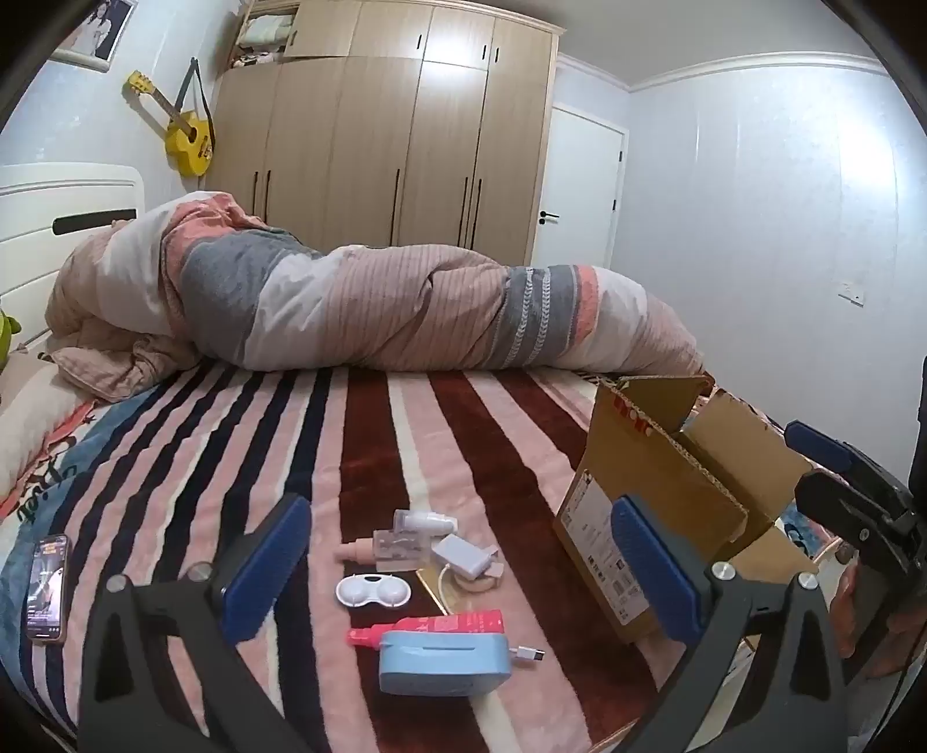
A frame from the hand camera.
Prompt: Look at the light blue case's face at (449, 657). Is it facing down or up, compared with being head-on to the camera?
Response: up

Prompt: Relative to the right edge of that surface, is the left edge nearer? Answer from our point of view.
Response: yes

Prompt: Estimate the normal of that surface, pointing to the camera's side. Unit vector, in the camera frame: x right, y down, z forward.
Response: [0.19, -0.87, -0.46]

